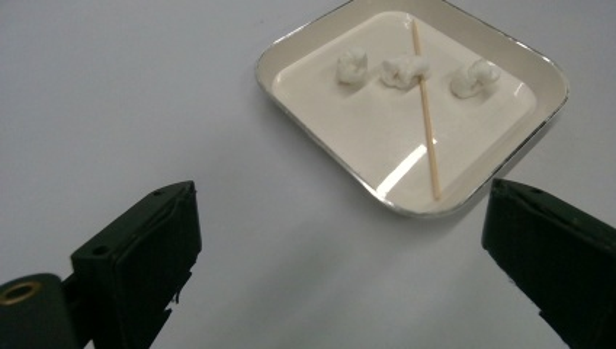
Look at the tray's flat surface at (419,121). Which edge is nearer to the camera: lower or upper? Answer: Lower
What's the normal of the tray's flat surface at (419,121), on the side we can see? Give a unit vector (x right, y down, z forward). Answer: x=-0.02, y=-0.48, z=-0.88
